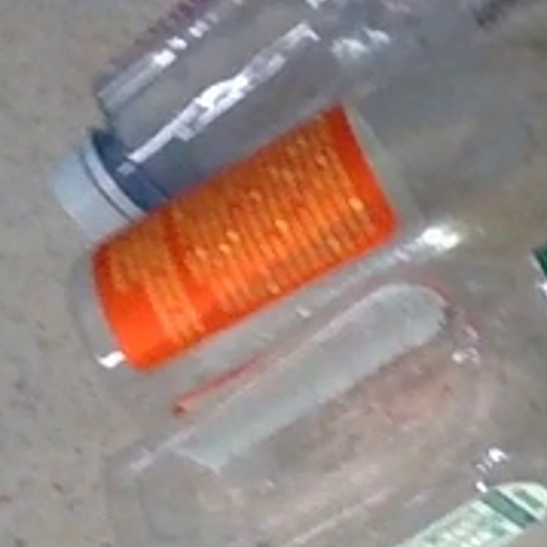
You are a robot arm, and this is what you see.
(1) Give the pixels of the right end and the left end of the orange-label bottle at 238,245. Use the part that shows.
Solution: 377,161 and 99,329
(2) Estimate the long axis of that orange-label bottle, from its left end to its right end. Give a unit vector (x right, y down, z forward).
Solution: (0.84, -0.50, -0.21)
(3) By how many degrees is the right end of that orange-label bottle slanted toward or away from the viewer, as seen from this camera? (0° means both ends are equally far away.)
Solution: Toward the viewer by 13°
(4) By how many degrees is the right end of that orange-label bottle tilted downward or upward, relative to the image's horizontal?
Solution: Upward by 31°
